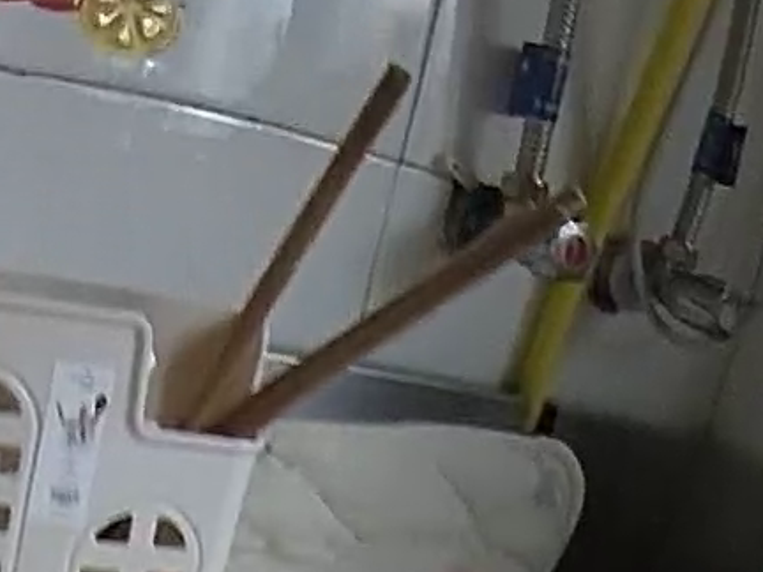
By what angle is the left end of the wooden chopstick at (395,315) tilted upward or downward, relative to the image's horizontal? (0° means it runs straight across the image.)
down by 34°
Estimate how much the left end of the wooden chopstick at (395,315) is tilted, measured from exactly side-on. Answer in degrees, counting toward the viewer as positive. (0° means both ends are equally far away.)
-17
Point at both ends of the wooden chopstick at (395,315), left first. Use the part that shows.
(214,442) and (579,195)
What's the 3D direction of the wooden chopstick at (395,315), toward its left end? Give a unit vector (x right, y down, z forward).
[-0.78, 0.57, 0.27]
